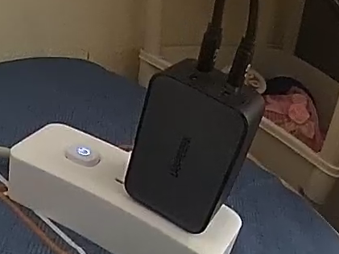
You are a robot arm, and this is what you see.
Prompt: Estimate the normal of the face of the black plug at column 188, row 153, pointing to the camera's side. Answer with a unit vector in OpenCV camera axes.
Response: [-0.31, 0.32, -0.89]

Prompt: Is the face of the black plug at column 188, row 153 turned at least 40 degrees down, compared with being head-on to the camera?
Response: no

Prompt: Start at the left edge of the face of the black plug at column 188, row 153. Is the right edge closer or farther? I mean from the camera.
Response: closer

